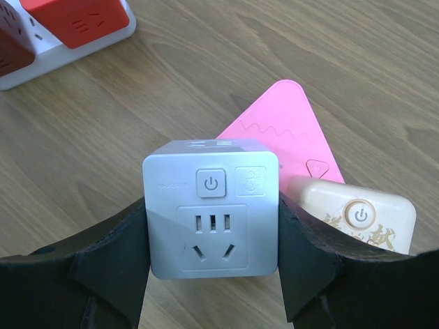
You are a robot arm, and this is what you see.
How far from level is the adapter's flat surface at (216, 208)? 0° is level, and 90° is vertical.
22°
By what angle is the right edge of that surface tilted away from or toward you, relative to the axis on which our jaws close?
2° away
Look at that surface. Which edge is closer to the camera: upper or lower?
Upper
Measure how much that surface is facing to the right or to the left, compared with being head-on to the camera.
0°
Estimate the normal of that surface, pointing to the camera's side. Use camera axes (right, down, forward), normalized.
[0.01, 0.15, -0.99]
